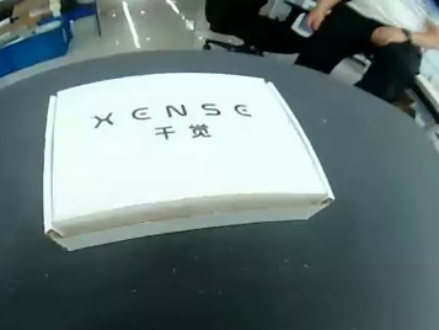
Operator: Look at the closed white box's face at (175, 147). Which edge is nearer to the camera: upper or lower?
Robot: Lower.
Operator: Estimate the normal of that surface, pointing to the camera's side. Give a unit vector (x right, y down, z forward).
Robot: [0.26, -0.57, -0.78]
